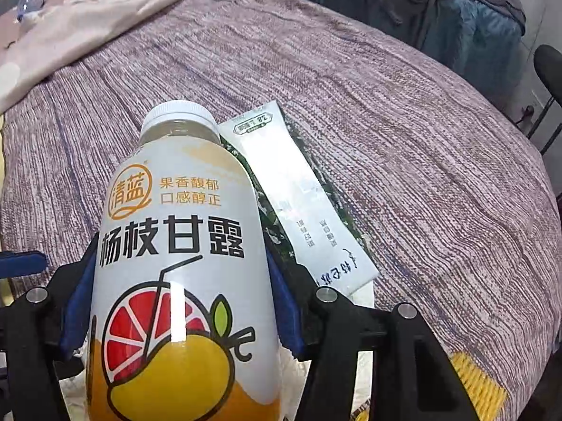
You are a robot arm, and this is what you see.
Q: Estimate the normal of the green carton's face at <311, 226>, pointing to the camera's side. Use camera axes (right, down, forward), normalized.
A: [0.01, -0.21, -0.98]
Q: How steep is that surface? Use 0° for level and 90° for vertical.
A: 17°.
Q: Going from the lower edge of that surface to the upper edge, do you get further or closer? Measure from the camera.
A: Further.
